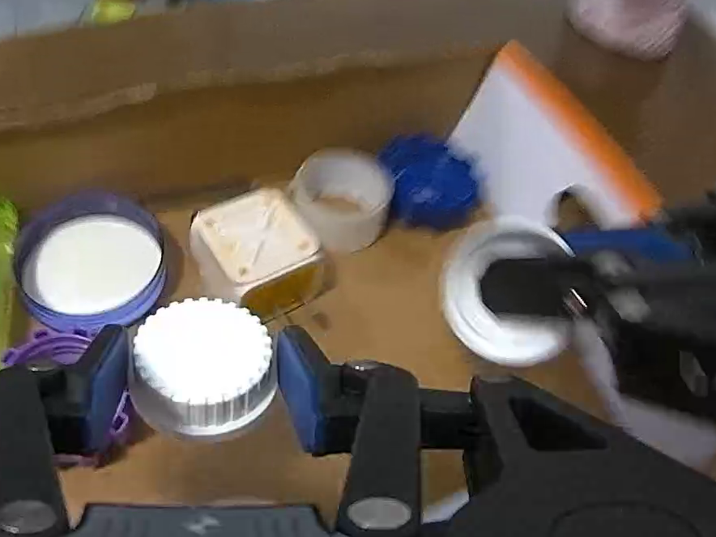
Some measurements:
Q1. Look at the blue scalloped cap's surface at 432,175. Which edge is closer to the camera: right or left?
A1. the left edge

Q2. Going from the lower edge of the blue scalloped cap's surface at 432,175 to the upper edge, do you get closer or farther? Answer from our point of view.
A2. farther

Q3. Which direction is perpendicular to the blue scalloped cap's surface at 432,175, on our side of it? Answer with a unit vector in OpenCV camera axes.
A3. (0.22, -0.54, -0.81)

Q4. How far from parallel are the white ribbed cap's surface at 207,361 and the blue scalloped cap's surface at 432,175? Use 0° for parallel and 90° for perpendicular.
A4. 18 deg

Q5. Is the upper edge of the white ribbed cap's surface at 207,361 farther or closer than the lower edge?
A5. farther

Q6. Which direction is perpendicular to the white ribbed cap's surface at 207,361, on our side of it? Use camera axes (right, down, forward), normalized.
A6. (0.08, -0.76, -0.65)

